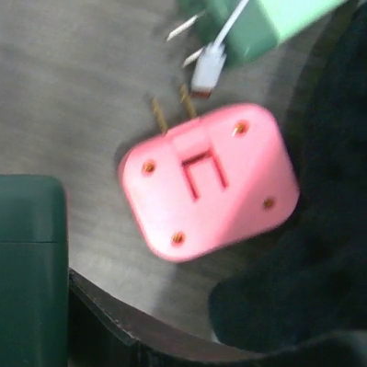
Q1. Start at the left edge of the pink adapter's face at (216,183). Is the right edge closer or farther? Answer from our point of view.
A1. farther

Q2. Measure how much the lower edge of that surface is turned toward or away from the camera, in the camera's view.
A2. 6 degrees away

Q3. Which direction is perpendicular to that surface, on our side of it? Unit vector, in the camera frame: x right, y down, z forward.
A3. (0.23, 0.09, -0.97)

